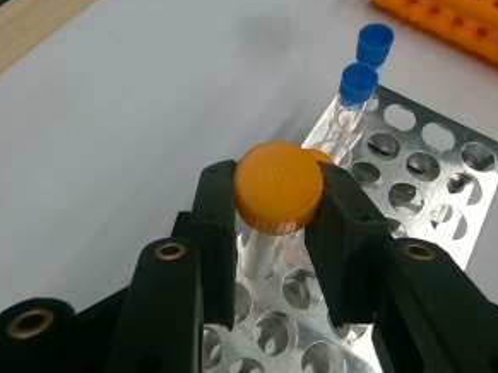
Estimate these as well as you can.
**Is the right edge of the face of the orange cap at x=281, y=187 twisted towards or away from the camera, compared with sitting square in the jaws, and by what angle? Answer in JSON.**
{"direction": "towards", "degrees": 1}

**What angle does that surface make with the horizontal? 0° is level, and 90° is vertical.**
2°

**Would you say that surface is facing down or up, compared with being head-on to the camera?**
up

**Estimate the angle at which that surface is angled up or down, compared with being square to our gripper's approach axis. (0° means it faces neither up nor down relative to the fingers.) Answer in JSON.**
{"direction": "up", "degrees": 44}

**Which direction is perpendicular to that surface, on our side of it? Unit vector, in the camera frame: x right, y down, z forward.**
x=0.01, y=-0.40, z=-0.92

